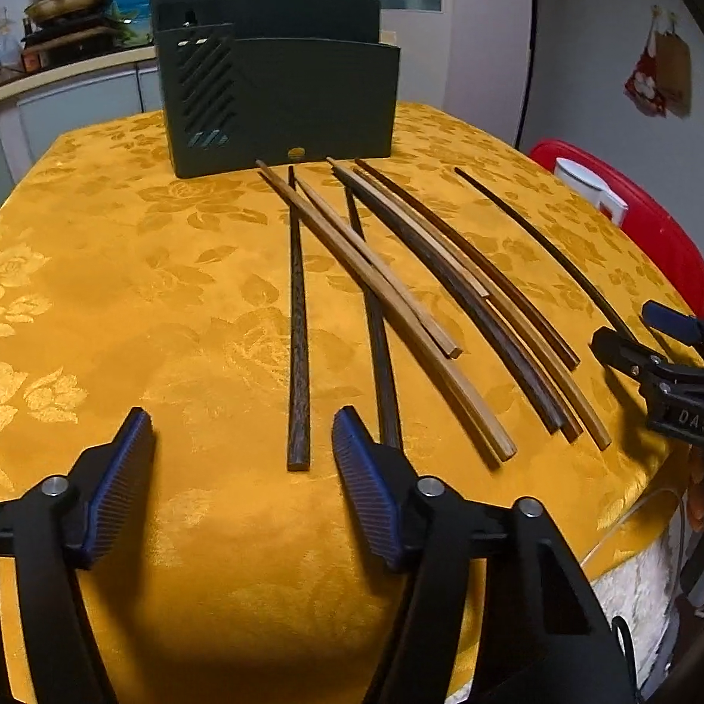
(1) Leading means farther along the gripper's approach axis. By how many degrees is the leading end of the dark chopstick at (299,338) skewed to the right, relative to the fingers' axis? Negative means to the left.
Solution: 7
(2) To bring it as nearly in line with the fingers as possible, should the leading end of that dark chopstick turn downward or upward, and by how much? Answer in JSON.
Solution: {"turn": "down", "degrees": 30}
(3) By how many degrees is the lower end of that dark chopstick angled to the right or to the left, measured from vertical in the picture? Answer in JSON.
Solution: {"direction": "right", "degrees": 1}
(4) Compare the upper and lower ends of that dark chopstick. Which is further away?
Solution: Upper
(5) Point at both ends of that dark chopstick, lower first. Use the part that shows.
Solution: (298,471) and (294,206)
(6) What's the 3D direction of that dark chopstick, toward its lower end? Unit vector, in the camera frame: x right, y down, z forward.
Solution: (0.11, 0.75, -0.65)
